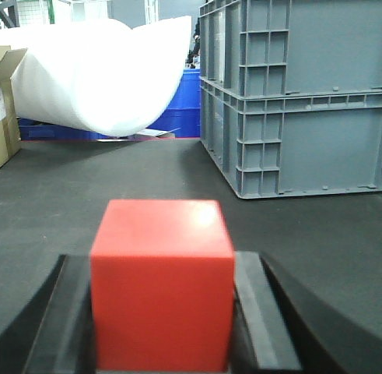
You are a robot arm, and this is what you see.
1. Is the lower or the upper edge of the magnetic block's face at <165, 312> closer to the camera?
upper
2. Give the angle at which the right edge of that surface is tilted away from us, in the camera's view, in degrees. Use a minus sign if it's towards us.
2
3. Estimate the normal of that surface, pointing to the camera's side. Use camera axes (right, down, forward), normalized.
(0.09, 0.43, -0.90)
